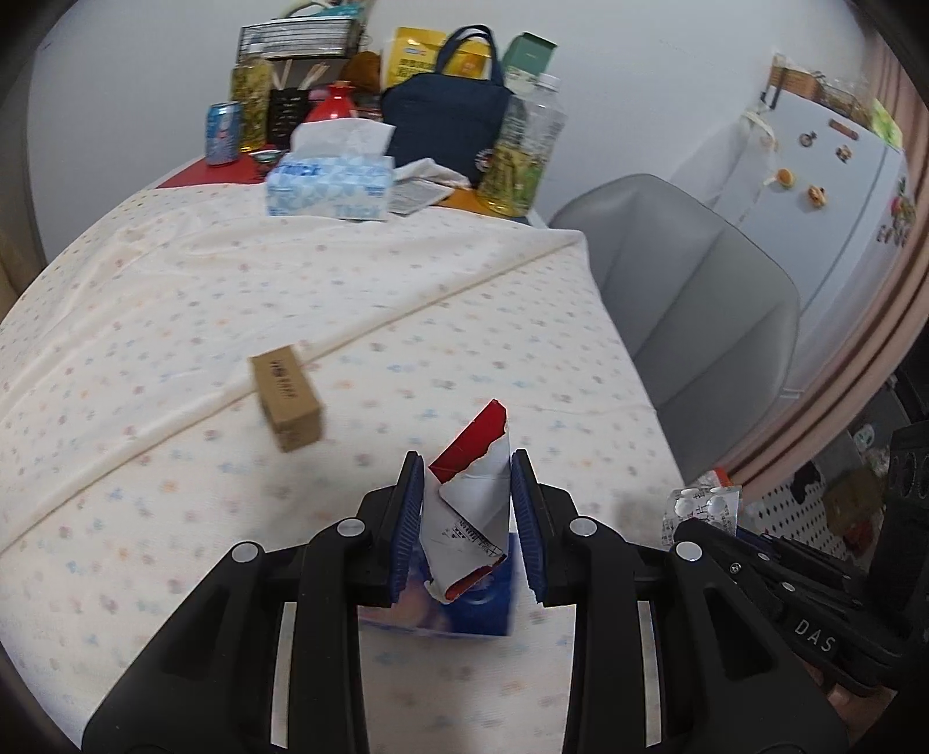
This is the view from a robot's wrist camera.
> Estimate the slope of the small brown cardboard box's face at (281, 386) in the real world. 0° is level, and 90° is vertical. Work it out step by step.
Normal (right, down, forward): [0.30, -0.65, -0.70]
Up: [0.27, -0.65, -0.70]
Result: 1°.
